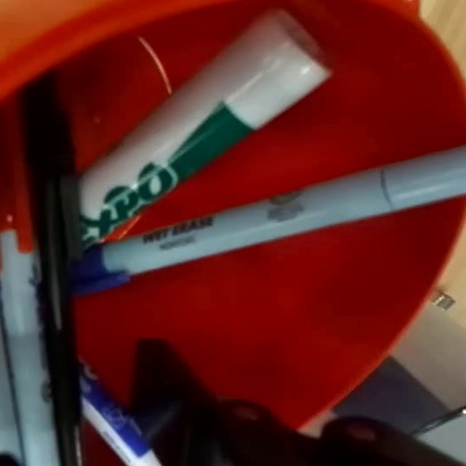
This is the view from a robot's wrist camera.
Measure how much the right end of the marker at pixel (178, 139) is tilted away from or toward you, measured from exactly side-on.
11 deg toward
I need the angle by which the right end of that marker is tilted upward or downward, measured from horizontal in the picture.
38 deg up
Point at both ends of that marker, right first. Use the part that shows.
(310, 36) and (69, 225)
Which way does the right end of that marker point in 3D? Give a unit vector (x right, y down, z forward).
[0.80, -0.56, -0.21]
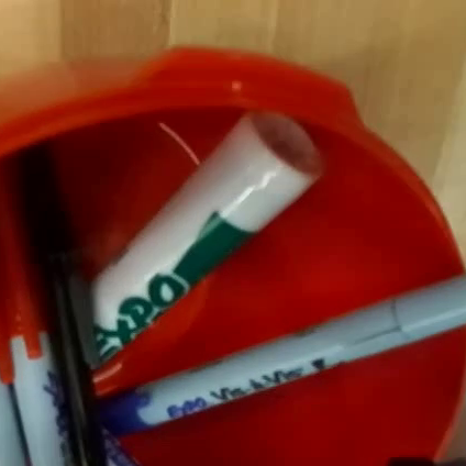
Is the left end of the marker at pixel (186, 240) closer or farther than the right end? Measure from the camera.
farther
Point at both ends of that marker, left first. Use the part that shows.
(83, 342) and (300, 127)
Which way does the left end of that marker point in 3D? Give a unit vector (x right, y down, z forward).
[-0.64, 0.61, 0.46]
